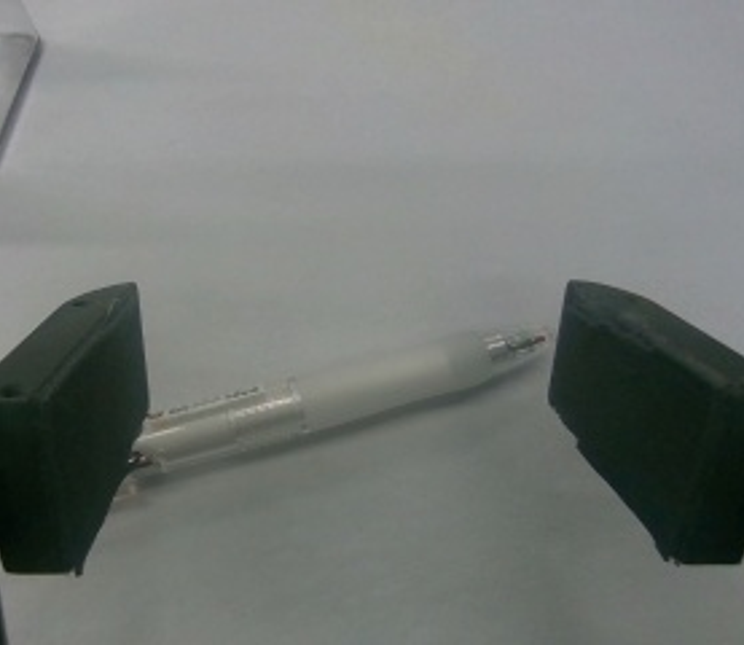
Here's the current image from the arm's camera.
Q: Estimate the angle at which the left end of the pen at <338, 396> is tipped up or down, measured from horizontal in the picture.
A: Down by 15°.
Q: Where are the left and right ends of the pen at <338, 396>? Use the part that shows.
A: <128, 454> and <550, 337>
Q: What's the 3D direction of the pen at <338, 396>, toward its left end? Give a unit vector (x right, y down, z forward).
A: (-0.96, 0.26, -0.12)
